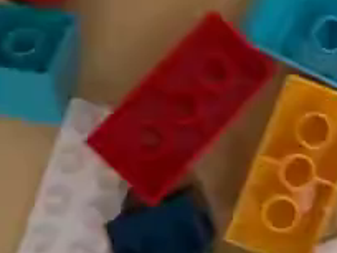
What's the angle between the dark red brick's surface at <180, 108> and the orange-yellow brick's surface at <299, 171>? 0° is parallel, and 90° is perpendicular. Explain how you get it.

Normal (right, down, forward): [-0.02, -0.03, -1.00]
Other normal: [-0.19, 0.13, -0.97]
Result: 14°

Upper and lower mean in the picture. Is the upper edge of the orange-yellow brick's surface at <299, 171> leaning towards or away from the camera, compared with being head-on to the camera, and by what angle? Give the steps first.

Normal (right, down, forward): [-0.19, 0.13, -0.97]
Result: Towards by 11°

